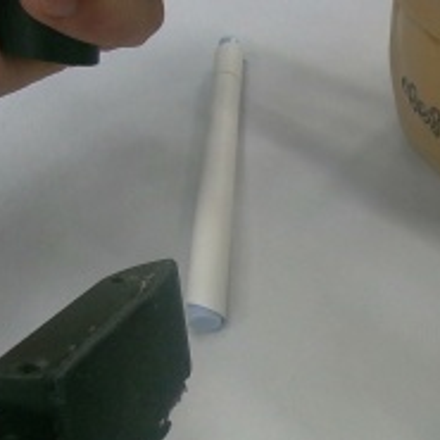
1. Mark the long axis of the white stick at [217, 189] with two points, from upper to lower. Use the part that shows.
[231, 38] and [204, 329]
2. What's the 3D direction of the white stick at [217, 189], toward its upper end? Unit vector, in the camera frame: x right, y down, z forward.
x=0.08, y=-0.77, z=0.63
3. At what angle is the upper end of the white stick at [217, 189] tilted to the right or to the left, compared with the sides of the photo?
Right by 5°
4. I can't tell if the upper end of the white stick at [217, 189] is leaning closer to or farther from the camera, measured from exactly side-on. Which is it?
Farther
